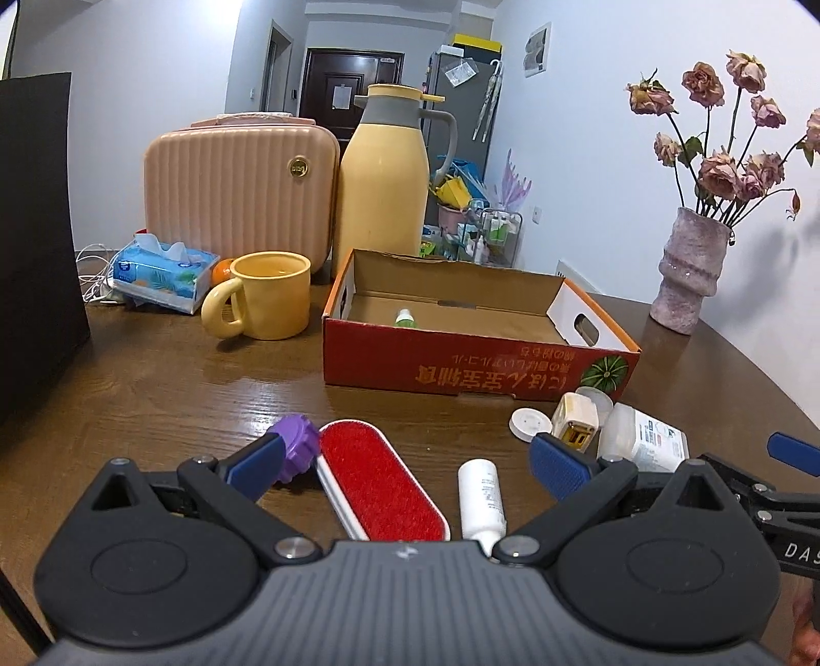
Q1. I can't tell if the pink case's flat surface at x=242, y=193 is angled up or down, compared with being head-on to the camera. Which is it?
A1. down

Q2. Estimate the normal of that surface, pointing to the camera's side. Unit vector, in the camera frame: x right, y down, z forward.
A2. x=0.11, y=0.48, z=-0.87

